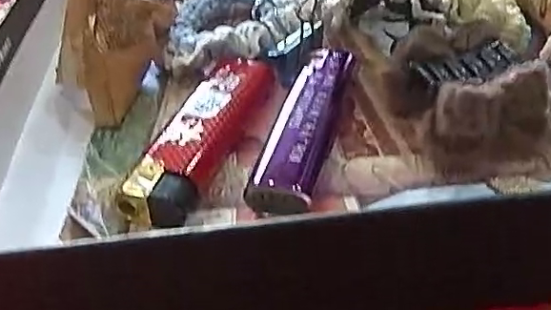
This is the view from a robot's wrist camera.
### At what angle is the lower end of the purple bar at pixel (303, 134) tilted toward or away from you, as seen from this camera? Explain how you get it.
Ends: lower (269, 220); upper (339, 48)
Axis, upper to lower (right, down, forward): x=-0.27, y=0.62, z=-0.73
Result: Toward by 51°.

